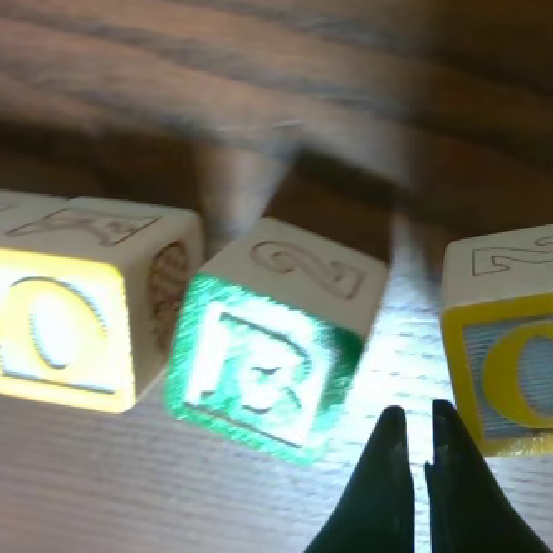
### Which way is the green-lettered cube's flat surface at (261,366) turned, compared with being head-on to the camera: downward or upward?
Downward

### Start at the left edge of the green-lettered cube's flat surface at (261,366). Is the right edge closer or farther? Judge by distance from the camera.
Closer

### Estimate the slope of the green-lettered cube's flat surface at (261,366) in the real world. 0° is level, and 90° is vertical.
5°

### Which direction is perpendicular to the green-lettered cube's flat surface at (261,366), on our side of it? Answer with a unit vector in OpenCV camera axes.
x=-0.32, y=0.32, z=-0.89

